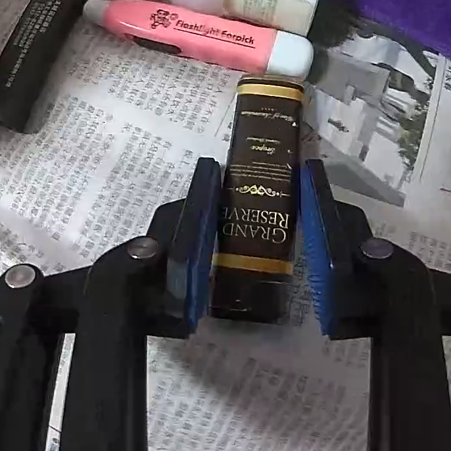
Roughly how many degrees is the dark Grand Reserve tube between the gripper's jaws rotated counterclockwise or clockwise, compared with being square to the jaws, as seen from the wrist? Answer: CW by 6°.
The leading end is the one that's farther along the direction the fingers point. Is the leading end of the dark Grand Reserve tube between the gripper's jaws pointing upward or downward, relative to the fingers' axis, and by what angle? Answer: Up by 46°.
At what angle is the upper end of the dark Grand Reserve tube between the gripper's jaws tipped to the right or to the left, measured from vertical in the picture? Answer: Right by 4°.
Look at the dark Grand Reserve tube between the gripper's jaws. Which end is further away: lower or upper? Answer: Upper.
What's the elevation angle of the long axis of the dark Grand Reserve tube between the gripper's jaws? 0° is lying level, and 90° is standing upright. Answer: 3°.
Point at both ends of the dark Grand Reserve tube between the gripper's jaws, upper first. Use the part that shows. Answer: (x=269, y=76) and (x=250, y=321)
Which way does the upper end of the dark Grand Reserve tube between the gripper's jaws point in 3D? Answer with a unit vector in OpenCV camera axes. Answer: x=0.10, y=-0.99, z=0.12
